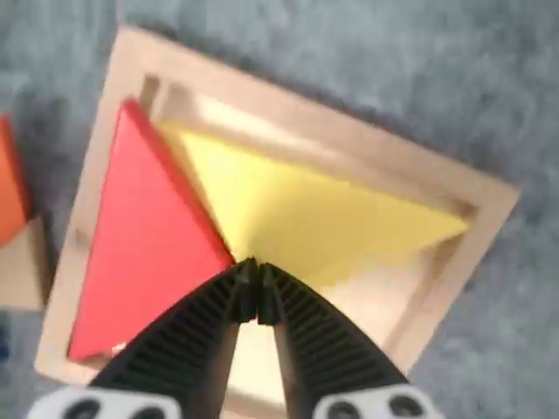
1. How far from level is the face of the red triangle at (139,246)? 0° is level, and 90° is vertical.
2°
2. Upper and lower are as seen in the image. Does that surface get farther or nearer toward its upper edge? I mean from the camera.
nearer
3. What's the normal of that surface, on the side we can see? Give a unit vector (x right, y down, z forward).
x=-0.02, y=0.35, z=-0.93
